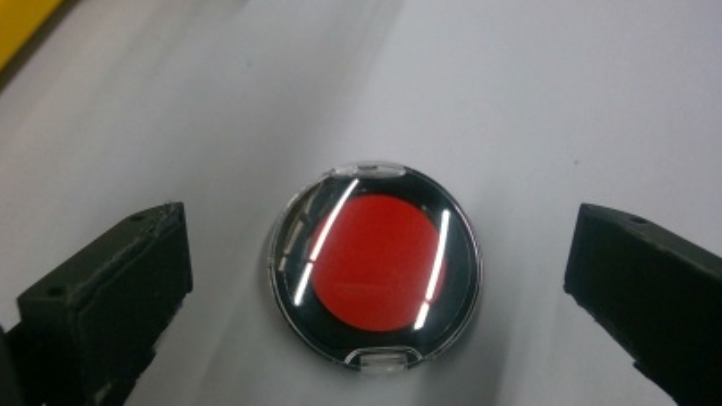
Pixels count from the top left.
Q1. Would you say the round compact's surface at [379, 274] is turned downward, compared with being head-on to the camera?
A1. no

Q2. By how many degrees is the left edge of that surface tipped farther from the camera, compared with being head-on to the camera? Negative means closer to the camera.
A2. -5

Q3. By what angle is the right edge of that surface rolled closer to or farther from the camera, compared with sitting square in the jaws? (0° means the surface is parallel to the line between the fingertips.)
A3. 0 deg

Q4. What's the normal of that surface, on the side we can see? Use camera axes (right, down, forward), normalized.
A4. (0.04, -0.35, -0.94)

